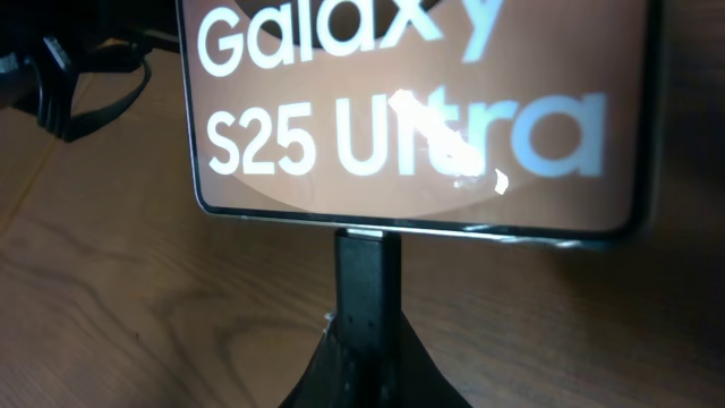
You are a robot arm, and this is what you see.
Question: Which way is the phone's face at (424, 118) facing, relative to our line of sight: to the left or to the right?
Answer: Left.

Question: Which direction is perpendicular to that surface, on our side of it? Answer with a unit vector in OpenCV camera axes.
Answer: x=-0.36, y=0.18, z=-0.92

